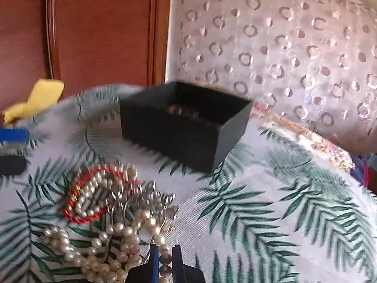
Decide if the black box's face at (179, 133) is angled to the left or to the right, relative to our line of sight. To the left.
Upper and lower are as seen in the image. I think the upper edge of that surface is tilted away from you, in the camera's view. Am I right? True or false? False.
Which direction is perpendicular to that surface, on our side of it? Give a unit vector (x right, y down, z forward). x=-0.50, y=0.41, z=-0.76
